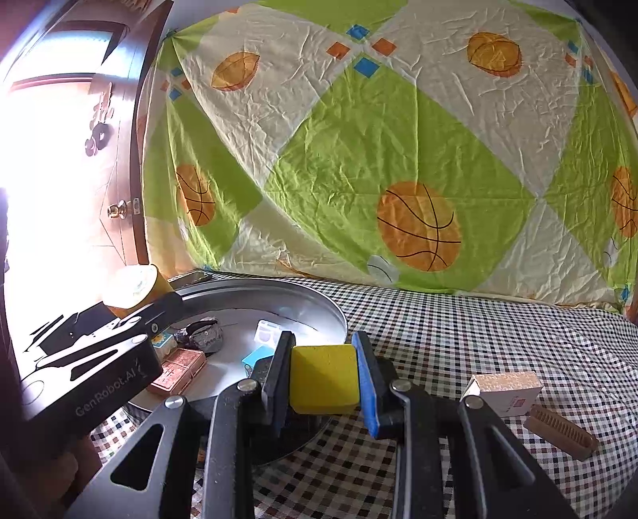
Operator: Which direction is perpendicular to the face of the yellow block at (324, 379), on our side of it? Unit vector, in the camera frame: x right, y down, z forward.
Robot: [-0.04, -0.69, -0.73]
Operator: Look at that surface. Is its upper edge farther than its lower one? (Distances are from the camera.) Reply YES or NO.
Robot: YES
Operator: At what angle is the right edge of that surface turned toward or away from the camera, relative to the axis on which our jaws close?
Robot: 2 degrees toward.
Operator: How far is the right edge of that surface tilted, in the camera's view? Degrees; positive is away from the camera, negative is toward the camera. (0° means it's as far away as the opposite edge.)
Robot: -1
